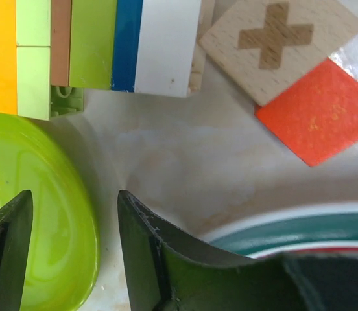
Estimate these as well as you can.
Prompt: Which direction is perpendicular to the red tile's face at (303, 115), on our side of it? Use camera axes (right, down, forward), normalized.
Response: x=-0.18, y=0.36, z=-0.92

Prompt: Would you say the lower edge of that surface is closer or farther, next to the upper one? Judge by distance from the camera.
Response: farther

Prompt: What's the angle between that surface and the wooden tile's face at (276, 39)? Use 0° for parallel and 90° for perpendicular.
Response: 8 degrees

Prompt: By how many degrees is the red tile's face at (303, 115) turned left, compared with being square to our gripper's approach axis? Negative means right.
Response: 31

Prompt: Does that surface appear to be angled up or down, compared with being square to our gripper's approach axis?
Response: up

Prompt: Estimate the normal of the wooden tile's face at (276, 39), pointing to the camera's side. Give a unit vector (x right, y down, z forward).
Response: x=-0.18, y=0.23, z=-0.96

